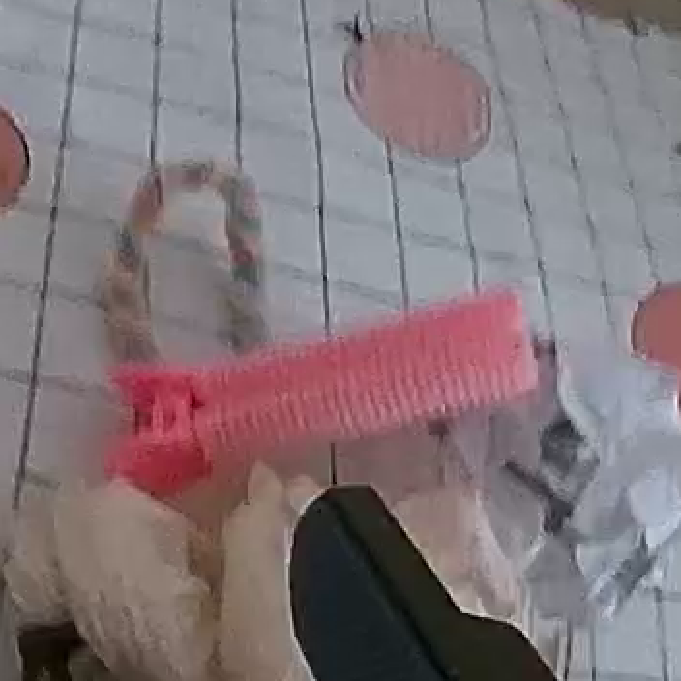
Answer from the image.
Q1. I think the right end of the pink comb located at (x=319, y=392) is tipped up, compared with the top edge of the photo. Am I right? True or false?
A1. true

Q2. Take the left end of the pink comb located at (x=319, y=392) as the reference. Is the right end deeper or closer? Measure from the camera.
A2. closer

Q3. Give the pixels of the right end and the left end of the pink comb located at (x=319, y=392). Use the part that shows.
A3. (x=531, y=335) and (x=105, y=442)

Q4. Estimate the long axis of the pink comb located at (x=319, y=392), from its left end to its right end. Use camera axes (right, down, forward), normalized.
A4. [0.96, -0.24, -0.11]

